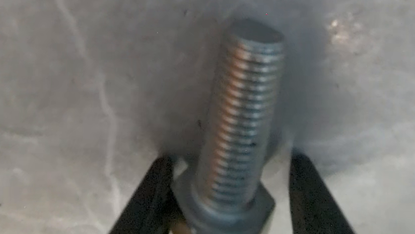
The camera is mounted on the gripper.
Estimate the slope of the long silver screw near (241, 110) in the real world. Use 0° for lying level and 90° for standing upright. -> 7 degrees
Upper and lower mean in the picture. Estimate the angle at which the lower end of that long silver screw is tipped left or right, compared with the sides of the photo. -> left by 10 degrees
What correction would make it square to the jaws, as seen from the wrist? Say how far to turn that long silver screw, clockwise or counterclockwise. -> turn it counterclockwise by 10 degrees
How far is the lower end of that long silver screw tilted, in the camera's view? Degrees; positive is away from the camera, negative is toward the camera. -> 31
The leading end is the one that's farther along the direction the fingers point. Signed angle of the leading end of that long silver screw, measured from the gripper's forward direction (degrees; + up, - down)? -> 73
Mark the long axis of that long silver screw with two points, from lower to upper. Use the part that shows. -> (223, 214) and (257, 21)
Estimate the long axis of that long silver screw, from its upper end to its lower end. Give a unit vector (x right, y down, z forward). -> x=-0.14, y=0.85, z=0.51
